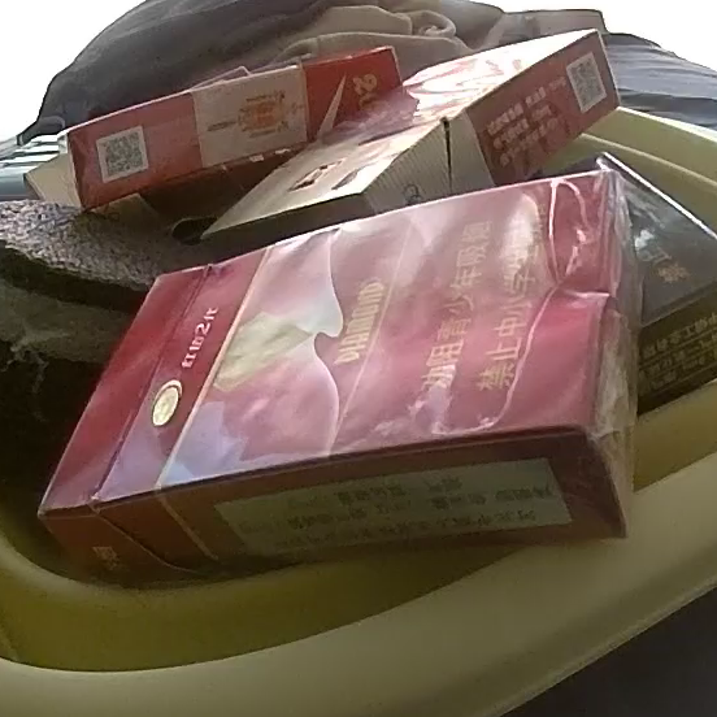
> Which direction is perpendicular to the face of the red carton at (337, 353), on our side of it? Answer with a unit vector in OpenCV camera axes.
(-0.38, -0.73, -0.57)
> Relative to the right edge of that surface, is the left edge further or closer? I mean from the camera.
Further.
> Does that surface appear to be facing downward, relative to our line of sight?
Nope.
